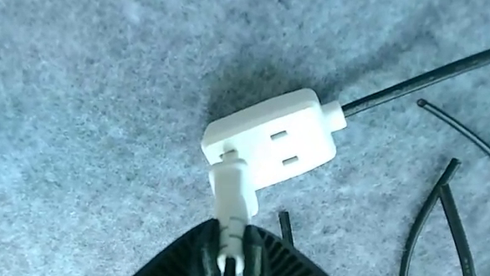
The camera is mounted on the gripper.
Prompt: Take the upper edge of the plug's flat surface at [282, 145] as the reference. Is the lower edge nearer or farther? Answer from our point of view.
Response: farther

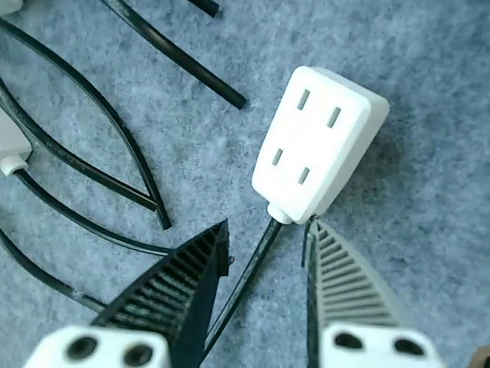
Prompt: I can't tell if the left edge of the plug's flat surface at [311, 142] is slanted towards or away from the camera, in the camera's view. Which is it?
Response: away

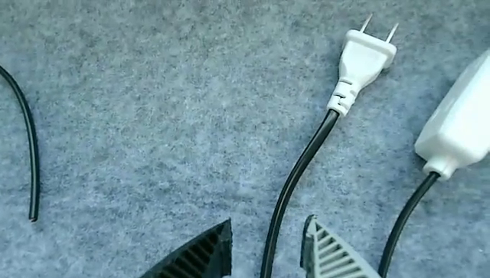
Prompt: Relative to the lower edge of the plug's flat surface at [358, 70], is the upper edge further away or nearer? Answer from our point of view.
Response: further away

